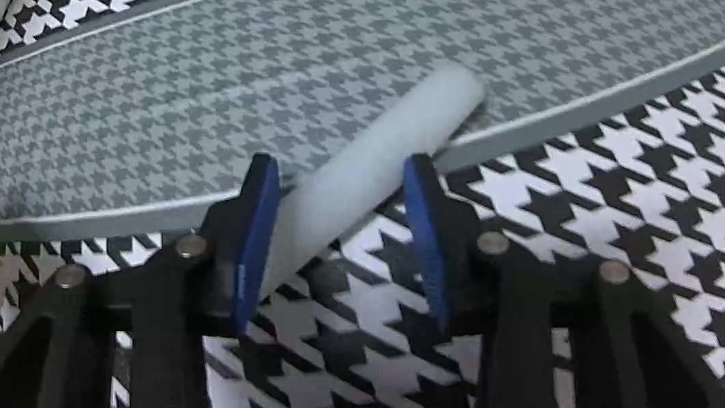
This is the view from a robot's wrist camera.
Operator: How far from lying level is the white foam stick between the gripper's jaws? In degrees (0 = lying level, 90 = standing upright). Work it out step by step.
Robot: Ends: right column 468, row 69; left column 243, row 280
Axis, left to right (right, down, forward): x=0.71, y=-0.69, z=0.12
Up: x=-0.09, y=-0.30, z=-0.95
Result: 2 degrees
